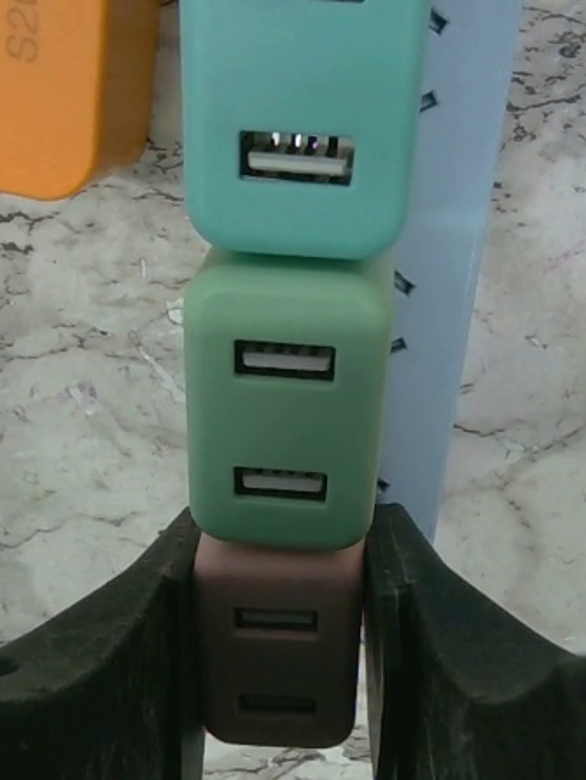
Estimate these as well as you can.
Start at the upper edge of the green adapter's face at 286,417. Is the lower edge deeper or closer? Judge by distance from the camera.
deeper
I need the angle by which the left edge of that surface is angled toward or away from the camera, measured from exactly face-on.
away by 7°
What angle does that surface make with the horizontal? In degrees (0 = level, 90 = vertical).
3°
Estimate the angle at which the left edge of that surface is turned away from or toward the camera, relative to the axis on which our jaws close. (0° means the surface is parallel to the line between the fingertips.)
away by 4°
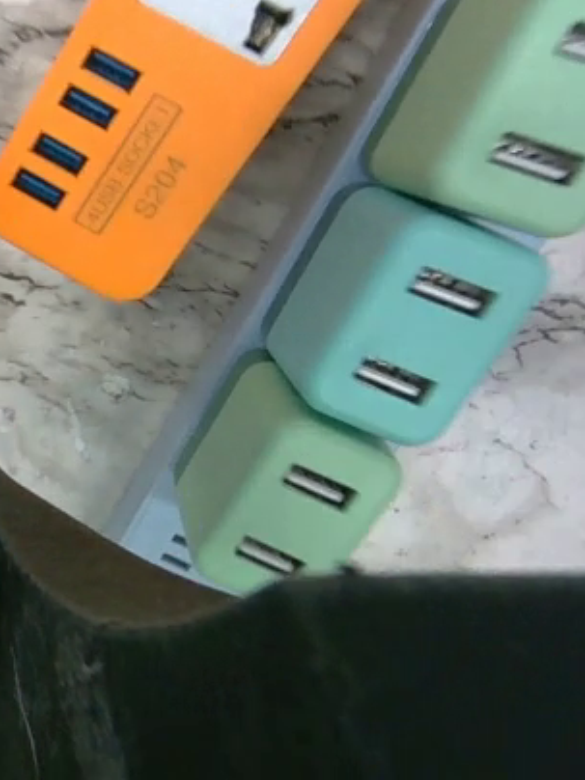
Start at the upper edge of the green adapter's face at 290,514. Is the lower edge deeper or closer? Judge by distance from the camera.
deeper
